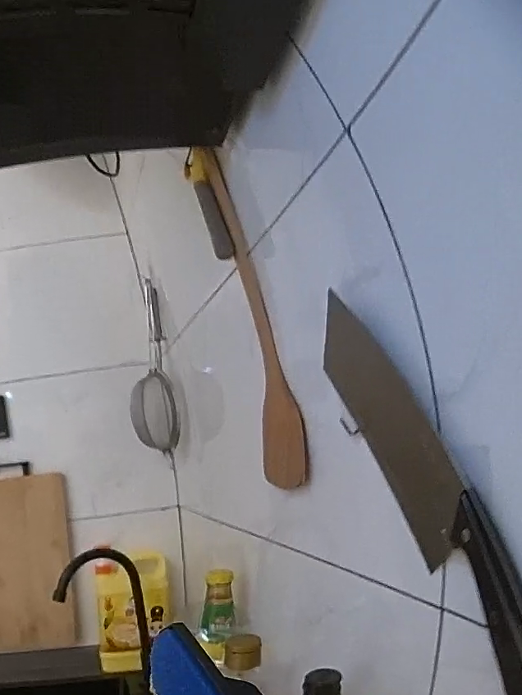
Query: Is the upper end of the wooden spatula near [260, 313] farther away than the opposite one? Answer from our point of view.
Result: Yes.
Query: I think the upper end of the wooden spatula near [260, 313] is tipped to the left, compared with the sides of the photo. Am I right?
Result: Yes.
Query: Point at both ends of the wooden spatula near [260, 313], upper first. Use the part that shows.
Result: [202, 145] and [291, 489]
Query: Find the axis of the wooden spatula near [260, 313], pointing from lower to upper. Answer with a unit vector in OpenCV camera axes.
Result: x=-0.19, y=-0.97, z=0.17
